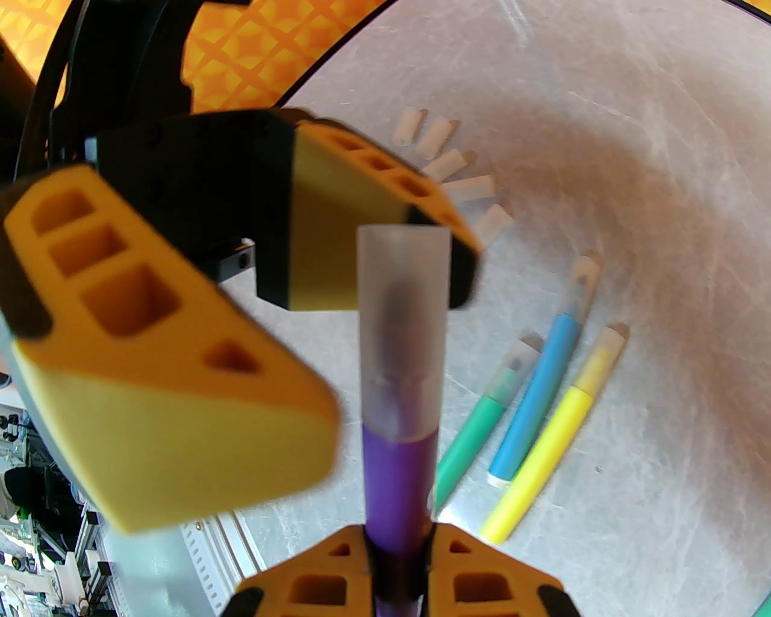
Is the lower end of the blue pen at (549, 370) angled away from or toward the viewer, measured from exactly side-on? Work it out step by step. Ends: lower (494, 486); upper (593, 251)
Axis, upper to lower (right, down, forward): [-0.46, 0.87, -0.18]
Result: toward the viewer
